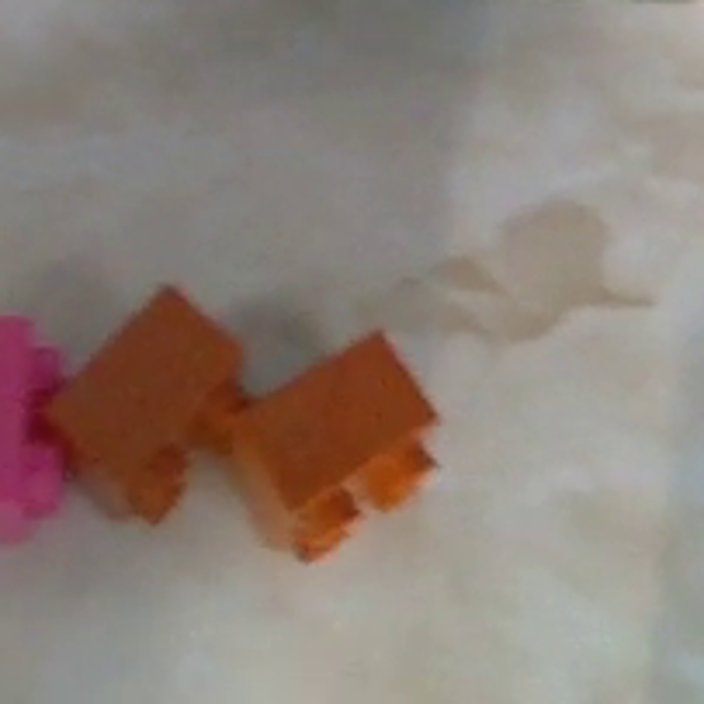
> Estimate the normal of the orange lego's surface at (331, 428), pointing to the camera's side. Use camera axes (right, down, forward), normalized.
x=0.14, y=-0.30, z=-0.94
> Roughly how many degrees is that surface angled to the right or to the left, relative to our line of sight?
7 deg to the right.
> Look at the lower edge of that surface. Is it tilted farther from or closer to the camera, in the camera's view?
Closer to the camera.
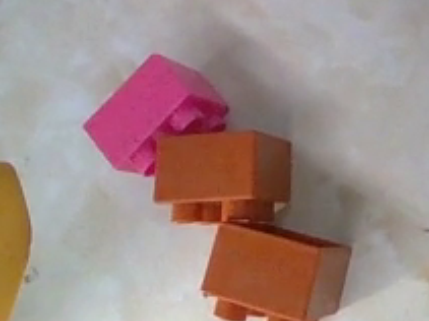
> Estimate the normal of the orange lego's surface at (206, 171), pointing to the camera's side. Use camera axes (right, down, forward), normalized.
x=-0.44, y=-0.09, z=-0.90
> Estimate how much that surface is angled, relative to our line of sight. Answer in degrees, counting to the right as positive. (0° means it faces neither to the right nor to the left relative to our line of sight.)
-26
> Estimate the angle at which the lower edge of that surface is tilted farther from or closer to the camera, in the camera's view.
5 deg closer to the camera.
